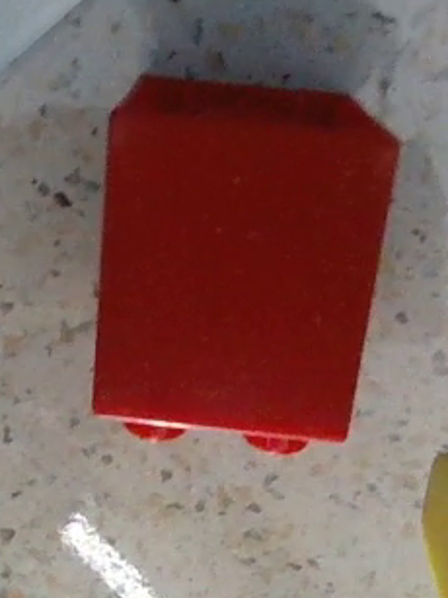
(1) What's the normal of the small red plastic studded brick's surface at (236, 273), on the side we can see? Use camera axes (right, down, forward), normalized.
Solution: (0.01, 0.36, -0.93)
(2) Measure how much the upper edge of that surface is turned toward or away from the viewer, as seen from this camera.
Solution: toward by 20°
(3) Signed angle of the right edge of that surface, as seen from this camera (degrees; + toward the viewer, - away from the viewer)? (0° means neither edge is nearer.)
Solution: -1
